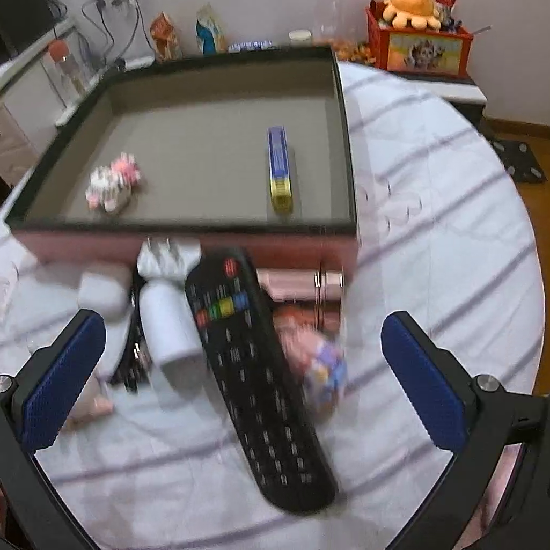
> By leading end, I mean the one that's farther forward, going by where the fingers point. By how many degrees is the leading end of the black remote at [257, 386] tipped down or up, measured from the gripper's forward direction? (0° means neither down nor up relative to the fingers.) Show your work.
Ends: upper [211, 251]; lower [307, 514]
Axis, lower to upper (right, down, forward): [-0.35, -0.92, 0.18]
Fingers: [-0.10, -0.41, 0.91]
Result: 53° up.
